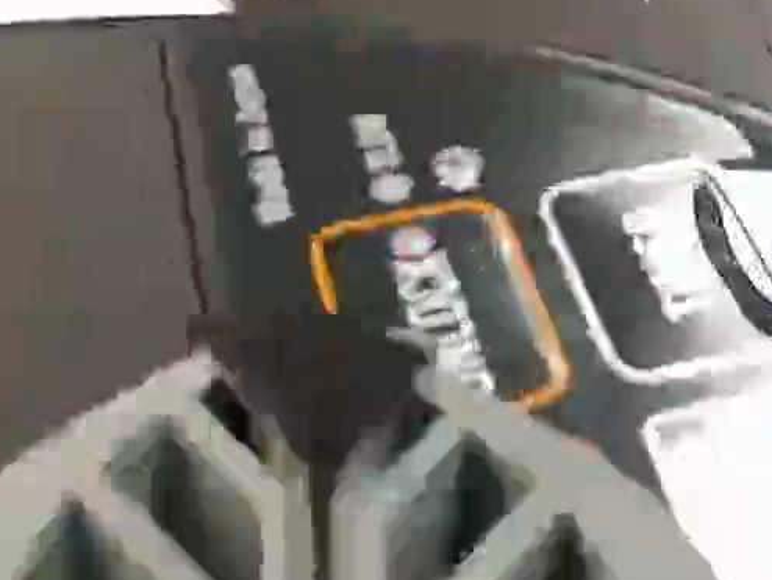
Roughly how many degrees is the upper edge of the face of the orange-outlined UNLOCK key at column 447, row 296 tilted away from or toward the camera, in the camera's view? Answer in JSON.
{"direction": "away", "degrees": 38}

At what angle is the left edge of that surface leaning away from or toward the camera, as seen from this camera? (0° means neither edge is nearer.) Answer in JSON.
{"direction": "toward", "degrees": 2}

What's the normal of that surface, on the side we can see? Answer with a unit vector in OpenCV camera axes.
[0.00, -0.62, -0.79]

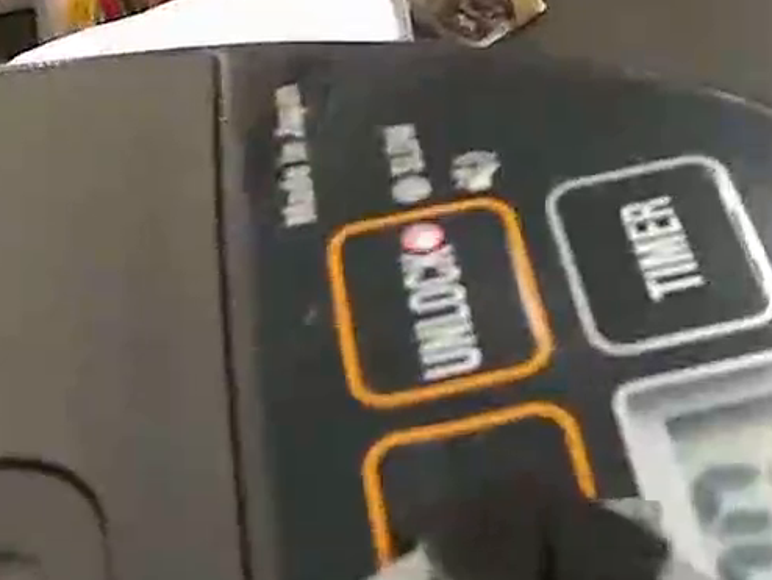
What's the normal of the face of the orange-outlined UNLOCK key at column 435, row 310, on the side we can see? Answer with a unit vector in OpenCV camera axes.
[-0.18, -0.65, -0.74]

